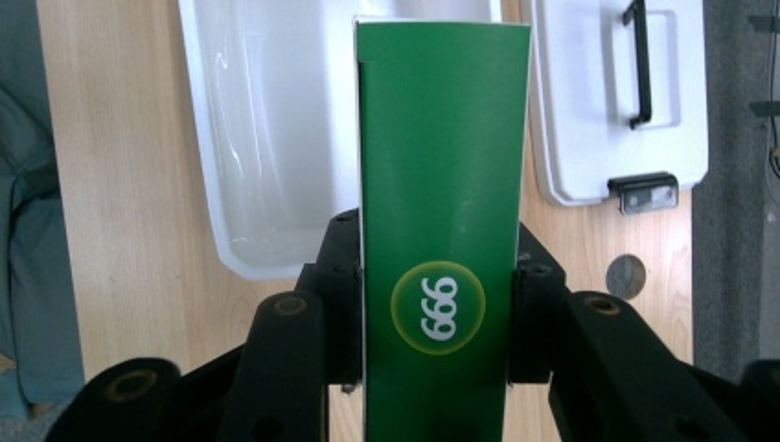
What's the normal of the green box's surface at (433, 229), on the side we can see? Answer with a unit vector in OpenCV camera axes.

[0.00, 0.20, -0.98]

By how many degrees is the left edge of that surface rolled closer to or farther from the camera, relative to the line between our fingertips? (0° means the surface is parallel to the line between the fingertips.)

0 degrees

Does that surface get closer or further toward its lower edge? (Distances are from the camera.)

further

